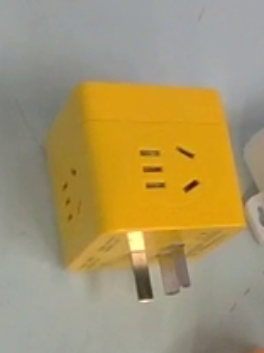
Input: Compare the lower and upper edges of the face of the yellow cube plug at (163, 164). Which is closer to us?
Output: Lower.
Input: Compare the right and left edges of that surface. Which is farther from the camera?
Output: Right.
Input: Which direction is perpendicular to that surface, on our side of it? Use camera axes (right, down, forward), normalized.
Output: (0.31, -0.35, -0.88)
